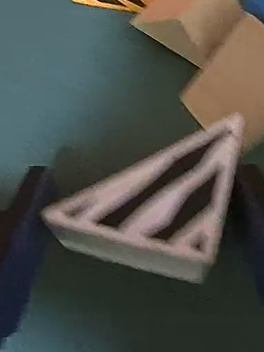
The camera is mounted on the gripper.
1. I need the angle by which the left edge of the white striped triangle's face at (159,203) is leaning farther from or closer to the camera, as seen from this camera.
farther by 2 deg
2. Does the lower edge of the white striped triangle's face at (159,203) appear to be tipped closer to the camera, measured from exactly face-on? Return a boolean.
true
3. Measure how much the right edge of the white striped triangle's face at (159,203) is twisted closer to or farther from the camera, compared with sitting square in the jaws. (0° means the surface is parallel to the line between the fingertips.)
closer by 4 deg
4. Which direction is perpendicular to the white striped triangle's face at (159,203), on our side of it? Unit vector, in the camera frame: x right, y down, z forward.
[-0.07, -0.52, -0.85]
